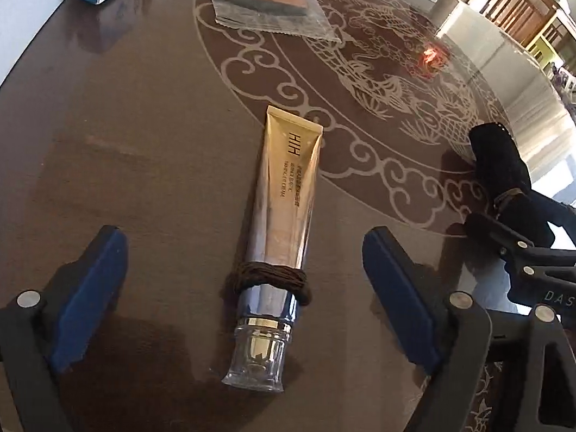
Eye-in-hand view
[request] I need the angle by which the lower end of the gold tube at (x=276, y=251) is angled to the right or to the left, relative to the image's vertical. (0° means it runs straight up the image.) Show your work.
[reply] Ends: lower (x=251, y=390); upper (x=295, y=108)
Result: 9° to the left
